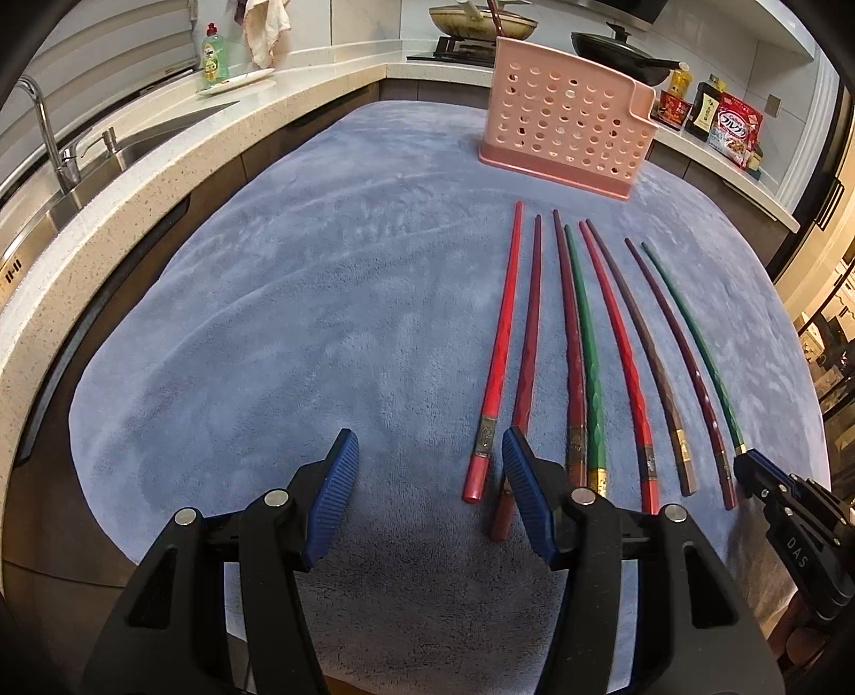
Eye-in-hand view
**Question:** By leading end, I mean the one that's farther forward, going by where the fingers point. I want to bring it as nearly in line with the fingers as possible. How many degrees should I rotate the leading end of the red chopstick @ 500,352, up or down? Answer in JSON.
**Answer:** {"turn": "down", "degrees": 39}

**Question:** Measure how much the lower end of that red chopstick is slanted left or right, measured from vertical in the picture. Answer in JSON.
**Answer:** {"direction": "left", "degrees": 9}

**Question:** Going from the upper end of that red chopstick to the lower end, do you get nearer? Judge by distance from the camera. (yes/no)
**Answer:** yes

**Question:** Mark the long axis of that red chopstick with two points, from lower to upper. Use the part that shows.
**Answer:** 470,503 and 519,201

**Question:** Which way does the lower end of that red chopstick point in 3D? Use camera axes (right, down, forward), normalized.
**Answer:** [-0.26, 0.79, -0.56]

